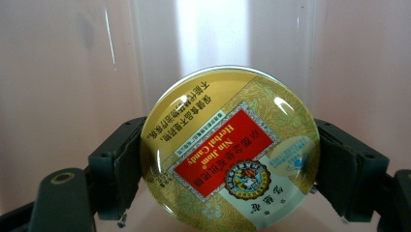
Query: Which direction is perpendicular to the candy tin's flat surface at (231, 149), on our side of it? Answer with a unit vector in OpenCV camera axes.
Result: [-0.04, 0.23, -0.97]
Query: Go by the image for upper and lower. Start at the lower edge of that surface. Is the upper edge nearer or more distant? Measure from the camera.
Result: Nearer
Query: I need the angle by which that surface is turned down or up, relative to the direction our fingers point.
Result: 5° up
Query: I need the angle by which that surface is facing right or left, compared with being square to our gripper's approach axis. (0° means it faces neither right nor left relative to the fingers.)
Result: 3° left
